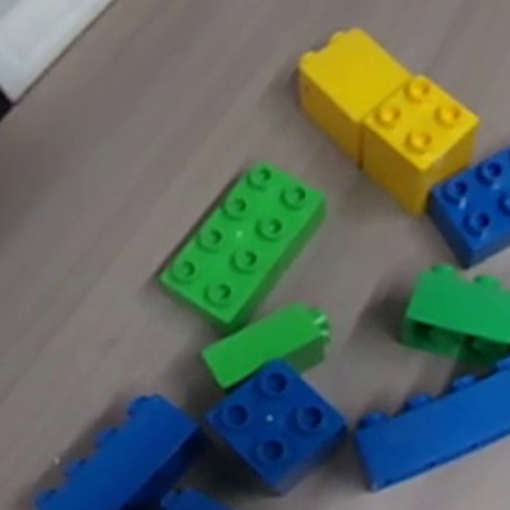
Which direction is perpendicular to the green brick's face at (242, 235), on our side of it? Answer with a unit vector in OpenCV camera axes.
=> x=-0.07, y=-0.39, z=-0.92
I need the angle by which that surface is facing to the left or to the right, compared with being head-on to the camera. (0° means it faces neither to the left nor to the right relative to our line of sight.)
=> to the left by 5°
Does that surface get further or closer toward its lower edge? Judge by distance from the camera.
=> closer
